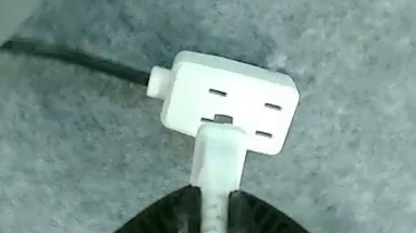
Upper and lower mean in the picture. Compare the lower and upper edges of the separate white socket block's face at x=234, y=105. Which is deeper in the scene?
Lower
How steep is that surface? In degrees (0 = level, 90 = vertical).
4 degrees
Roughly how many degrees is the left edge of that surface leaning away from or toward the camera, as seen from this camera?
0 degrees
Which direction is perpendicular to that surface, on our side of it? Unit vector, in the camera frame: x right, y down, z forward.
(-0.05, 0.39, -0.92)
